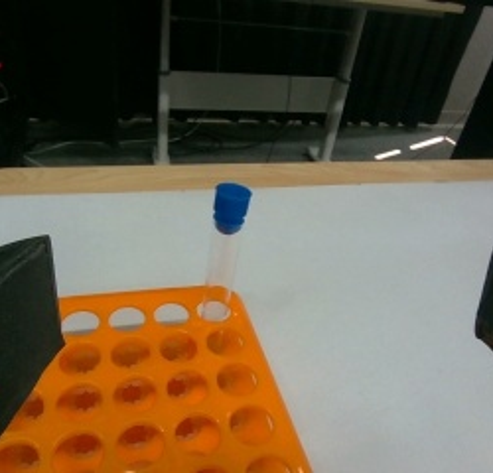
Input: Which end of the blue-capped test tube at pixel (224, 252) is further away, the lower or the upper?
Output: the lower end
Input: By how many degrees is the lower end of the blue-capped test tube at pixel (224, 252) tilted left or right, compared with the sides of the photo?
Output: left by 8°
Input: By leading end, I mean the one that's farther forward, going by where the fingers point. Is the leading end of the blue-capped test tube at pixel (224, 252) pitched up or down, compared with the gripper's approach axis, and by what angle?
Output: down by 71°
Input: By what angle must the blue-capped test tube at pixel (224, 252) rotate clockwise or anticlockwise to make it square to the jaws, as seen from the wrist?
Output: turn it anticlockwise by 7°
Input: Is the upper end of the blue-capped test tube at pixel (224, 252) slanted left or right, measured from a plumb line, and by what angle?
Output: 0°
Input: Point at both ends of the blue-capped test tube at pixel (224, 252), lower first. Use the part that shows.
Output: (214, 320) and (233, 183)
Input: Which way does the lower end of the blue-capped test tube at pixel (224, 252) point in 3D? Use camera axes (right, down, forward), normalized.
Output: (-0.14, 0.80, 0.58)
